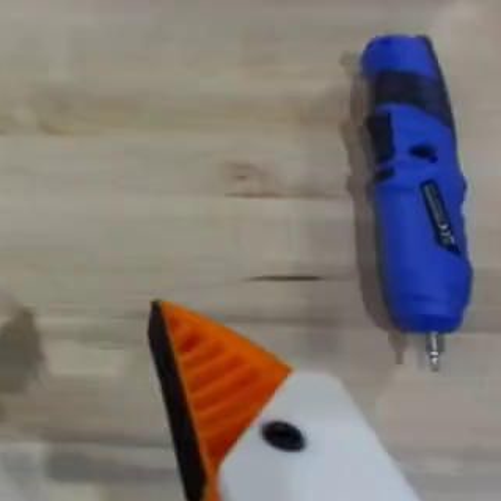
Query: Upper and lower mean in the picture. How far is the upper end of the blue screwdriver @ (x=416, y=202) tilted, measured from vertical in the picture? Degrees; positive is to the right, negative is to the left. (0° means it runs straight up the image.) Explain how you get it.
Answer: Ends: upper (x=401, y=31); lower (x=432, y=369)
Result: -5
